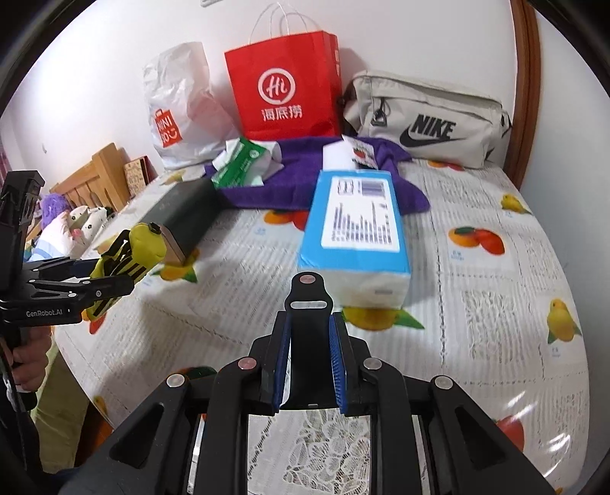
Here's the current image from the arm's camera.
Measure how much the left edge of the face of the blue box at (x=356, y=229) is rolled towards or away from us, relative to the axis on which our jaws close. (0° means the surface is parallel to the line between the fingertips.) 6° away from us.
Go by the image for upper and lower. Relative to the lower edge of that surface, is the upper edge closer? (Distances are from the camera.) No.
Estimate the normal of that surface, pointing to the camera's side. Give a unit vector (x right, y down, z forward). [-0.12, -0.69, -0.72]
